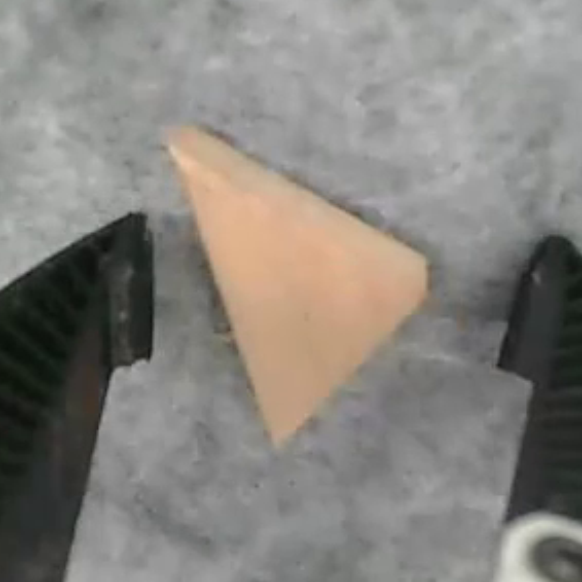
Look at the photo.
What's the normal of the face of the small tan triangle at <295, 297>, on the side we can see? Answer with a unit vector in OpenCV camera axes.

[-0.01, 0.61, -0.79]

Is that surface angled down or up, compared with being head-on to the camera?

down

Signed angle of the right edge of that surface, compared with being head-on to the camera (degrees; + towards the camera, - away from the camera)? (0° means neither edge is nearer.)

0

